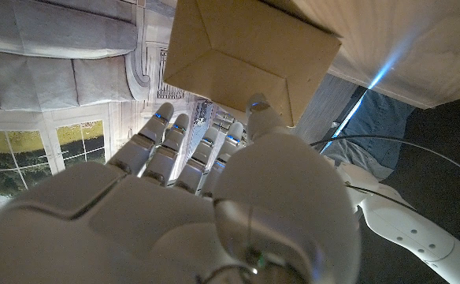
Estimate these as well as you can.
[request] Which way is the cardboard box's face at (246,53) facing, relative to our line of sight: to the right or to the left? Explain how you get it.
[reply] Normal (right, down, forward): x=0.09, y=0.45, z=-0.89
Result: to the right
